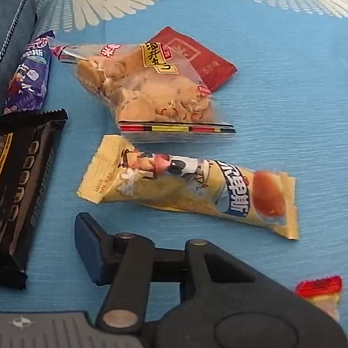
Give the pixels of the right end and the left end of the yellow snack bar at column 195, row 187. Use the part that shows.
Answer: column 305, row 208 and column 83, row 164
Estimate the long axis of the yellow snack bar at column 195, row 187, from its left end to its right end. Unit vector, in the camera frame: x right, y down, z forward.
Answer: x=0.97, y=0.19, z=0.14
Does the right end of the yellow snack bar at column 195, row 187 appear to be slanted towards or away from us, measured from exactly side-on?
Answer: Away from us
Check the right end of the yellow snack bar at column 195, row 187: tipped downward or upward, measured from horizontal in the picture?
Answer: Downward
